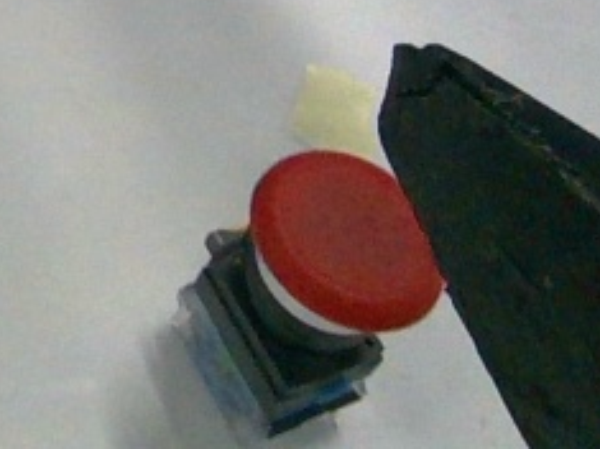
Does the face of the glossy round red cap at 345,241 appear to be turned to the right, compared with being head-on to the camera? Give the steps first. Normal (right, down, forward): [0.28, -0.49, -0.83]
Result: Yes
